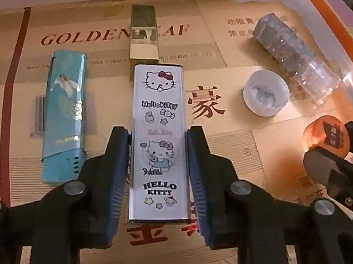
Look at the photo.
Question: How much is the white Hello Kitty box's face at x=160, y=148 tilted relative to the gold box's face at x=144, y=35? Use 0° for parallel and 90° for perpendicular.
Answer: 11 degrees

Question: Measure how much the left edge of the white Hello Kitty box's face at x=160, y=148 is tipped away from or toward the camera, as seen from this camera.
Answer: Toward the camera by 6 degrees

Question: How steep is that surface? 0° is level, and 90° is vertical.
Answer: 7 degrees

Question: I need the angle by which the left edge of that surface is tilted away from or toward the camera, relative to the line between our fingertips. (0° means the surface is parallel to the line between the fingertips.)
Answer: Toward the camera by 5 degrees

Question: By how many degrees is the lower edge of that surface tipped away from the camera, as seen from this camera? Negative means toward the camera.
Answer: -16

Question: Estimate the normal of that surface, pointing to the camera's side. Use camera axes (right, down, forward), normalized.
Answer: [0.16, -0.32, -0.93]

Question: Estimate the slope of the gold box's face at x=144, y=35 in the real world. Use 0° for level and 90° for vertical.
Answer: 4 degrees

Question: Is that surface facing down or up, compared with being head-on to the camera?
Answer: Up

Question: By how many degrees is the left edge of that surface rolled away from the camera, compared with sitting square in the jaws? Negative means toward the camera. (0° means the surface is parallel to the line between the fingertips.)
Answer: -5

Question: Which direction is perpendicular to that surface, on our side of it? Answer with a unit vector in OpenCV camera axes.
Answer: [0.15, -0.49, -0.86]

